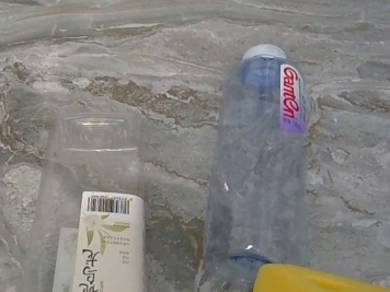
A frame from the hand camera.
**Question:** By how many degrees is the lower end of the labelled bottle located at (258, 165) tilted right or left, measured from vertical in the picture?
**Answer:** Left by 3 degrees.

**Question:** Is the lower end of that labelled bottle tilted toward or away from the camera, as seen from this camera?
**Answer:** Toward the camera.

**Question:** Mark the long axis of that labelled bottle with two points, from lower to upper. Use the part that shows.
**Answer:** (251, 287) and (265, 45)

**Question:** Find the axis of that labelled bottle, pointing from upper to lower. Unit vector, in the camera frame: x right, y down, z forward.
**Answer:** x=-0.12, y=0.82, z=-0.56

